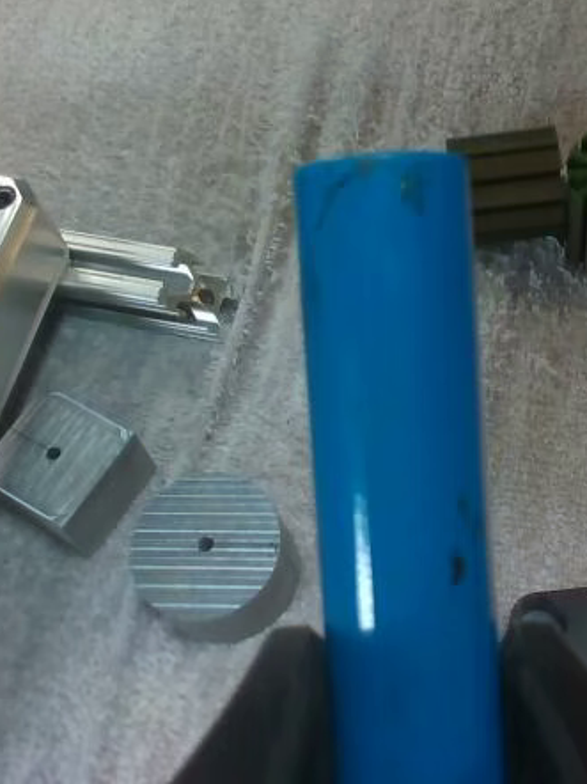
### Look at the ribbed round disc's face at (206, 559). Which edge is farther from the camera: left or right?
The left edge.

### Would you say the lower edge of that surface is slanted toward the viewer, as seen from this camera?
Yes.

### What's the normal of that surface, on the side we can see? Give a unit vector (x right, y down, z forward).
(-0.20, -0.44, -0.88)

